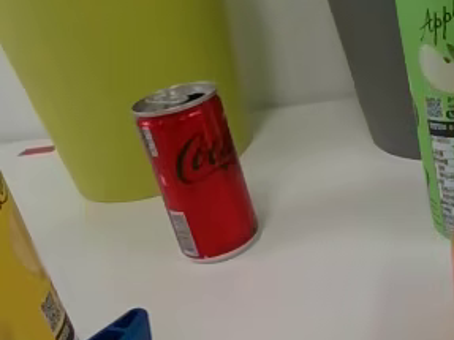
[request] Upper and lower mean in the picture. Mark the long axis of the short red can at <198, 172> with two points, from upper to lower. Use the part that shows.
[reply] <171, 86> and <225, 257>
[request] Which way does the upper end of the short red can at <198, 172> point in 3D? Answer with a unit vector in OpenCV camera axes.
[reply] x=-0.26, y=-0.89, z=-0.37
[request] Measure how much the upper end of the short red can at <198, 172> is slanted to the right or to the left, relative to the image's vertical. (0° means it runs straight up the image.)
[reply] Left by 18 degrees.
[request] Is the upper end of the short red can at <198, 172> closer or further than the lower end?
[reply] Closer.
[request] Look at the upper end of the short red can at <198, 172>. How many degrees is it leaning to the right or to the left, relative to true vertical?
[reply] Right by 1 degree.
